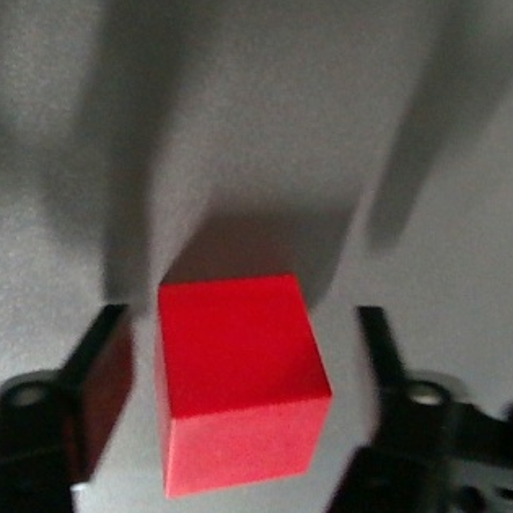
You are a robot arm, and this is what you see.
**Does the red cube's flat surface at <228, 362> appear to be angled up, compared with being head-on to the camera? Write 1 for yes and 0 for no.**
1

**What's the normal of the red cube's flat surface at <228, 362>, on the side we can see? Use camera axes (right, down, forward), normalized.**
x=0.10, y=-0.66, z=-0.75

